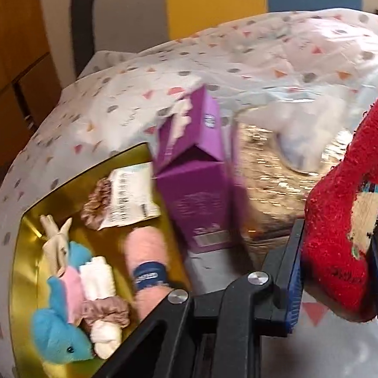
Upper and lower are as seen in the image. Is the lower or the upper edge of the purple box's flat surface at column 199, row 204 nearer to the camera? upper
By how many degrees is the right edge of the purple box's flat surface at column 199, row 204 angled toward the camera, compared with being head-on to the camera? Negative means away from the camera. -5
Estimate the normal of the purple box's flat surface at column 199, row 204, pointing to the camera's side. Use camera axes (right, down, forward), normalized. x=0.02, y=0.69, z=-0.72
